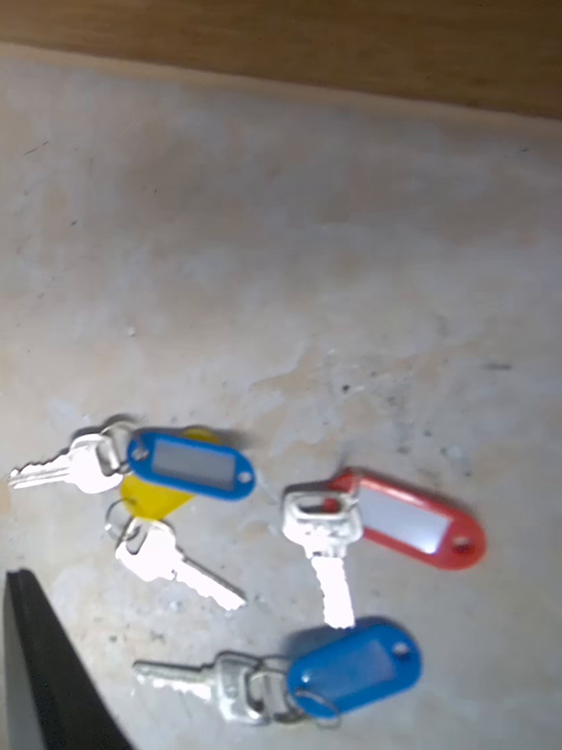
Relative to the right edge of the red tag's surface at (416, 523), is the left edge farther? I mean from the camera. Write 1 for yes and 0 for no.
0
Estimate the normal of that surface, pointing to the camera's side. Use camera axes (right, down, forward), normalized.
x=0.27, y=0.04, z=-0.96
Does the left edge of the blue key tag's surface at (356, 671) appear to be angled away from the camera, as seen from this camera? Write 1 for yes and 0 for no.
0
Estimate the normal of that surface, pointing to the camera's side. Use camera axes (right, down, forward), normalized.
x=0.39, y=-0.01, z=-0.92
